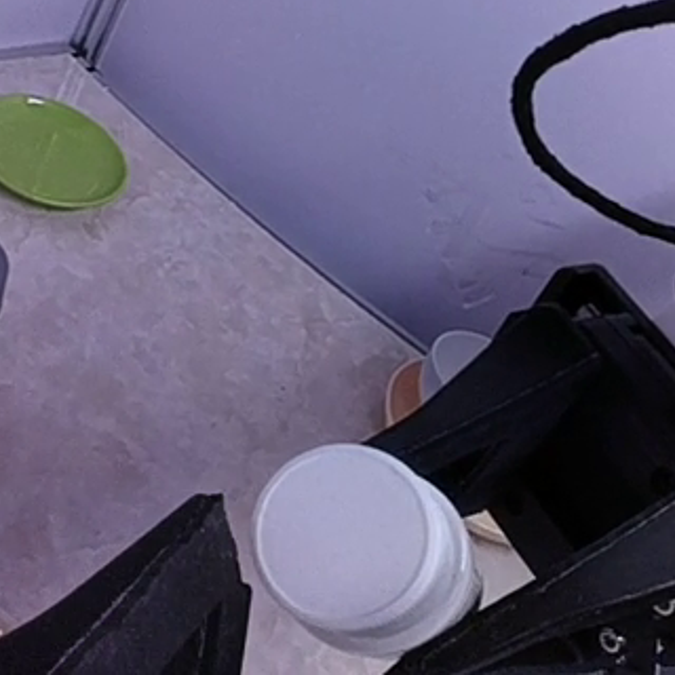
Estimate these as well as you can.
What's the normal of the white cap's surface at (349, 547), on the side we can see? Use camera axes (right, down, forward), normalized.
[-0.23, -0.38, -0.89]
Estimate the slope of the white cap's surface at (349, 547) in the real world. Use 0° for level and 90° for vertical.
48 degrees.
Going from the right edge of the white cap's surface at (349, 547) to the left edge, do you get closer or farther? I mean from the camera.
Farther.
